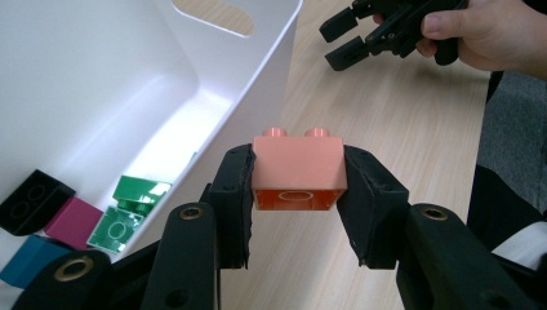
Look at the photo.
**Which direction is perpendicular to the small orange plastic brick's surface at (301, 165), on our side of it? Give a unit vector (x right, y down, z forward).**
x=-0.02, y=-0.32, z=-0.95

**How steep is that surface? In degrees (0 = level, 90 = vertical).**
11 degrees

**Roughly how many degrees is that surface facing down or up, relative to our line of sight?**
16 degrees up

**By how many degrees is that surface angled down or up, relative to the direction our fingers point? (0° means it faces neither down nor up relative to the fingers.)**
36 degrees up

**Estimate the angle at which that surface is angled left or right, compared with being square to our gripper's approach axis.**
1 degree left

